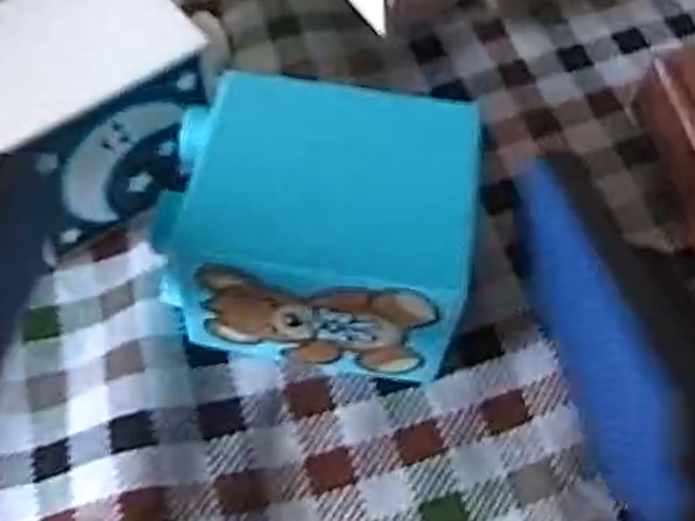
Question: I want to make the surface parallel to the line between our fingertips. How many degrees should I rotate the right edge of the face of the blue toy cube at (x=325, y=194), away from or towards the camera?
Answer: turn it 2 degrees away from the camera

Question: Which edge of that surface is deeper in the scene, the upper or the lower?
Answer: the upper edge

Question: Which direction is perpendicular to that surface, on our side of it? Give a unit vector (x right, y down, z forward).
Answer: x=0.03, y=-0.45, z=-0.89

